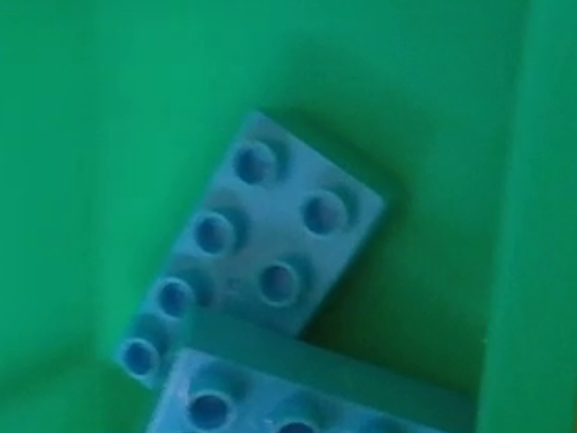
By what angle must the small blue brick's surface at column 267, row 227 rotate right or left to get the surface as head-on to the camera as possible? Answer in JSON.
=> {"turn": "right", "degrees": 11}
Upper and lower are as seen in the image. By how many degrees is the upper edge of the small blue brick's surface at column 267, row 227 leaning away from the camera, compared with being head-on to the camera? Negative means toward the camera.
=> -7
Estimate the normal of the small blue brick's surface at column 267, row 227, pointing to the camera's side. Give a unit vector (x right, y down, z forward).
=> (-0.16, 0.11, -0.98)
